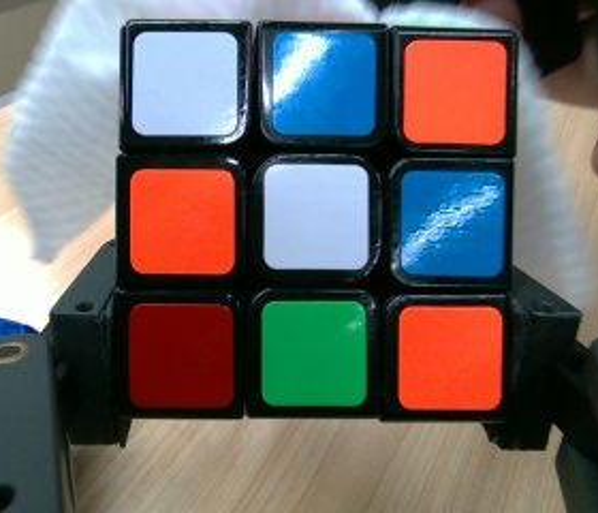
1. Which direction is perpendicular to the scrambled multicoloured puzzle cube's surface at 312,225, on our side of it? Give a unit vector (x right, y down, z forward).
[0.07, 0.14, -0.99]
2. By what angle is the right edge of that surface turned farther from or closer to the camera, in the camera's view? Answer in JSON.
{"direction": "farther", "degrees": 6}
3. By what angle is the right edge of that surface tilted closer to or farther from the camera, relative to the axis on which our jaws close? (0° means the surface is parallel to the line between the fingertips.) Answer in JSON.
{"direction": "closer", "degrees": 3}
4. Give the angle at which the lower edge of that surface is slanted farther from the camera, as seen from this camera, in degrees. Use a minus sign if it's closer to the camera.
4
